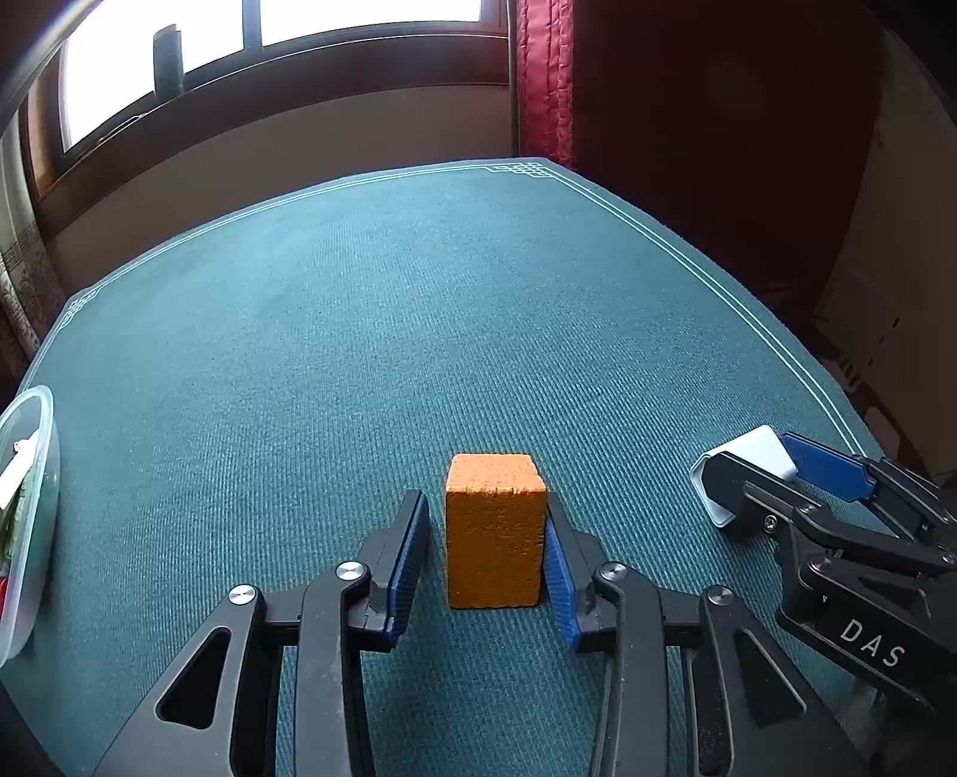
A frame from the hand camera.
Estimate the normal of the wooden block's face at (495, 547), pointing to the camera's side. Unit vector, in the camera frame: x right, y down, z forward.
(0.00, 0.07, -1.00)
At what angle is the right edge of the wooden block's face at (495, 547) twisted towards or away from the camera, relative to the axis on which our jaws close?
1° towards
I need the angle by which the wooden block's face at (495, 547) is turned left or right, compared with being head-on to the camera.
3° right
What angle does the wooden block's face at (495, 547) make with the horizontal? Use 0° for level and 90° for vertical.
45°
